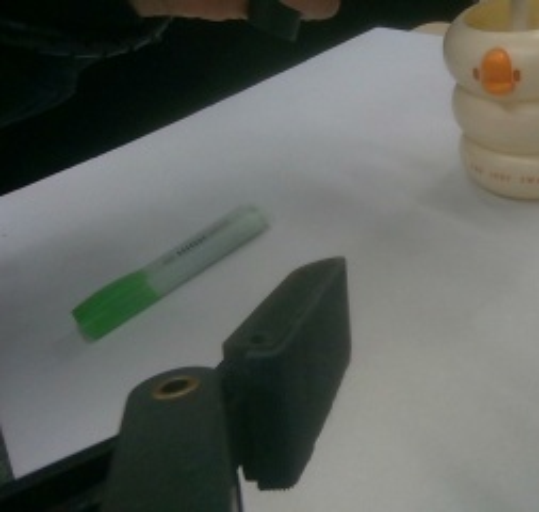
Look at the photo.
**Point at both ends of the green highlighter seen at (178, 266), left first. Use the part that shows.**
(79, 330) and (261, 212)

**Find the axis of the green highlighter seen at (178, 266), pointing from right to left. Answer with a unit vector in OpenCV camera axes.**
[-0.78, 0.59, -0.19]

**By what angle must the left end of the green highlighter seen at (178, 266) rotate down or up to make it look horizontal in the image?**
turn it up by 33 degrees

